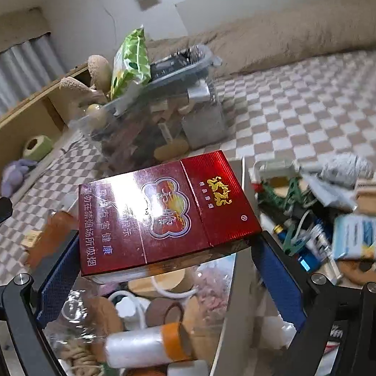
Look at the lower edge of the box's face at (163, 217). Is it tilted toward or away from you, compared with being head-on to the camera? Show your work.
Normal (right, down, forward): (0.00, -0.57, -0.82)
Result: toward me
